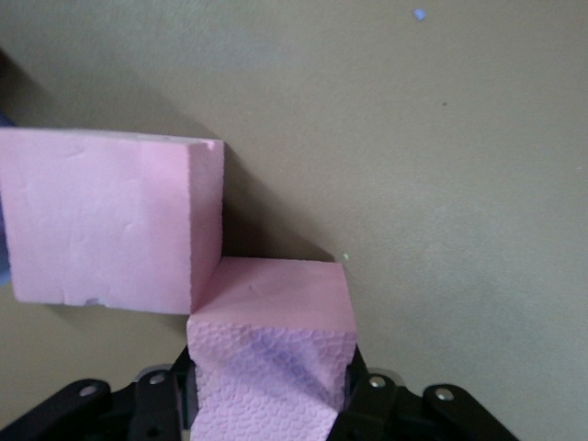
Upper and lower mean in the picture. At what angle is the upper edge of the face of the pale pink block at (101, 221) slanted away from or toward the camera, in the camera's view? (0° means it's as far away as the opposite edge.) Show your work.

Normal (right, down, forward): [0.02, 0.25, -0.97]
Result: 17° toward the camera.

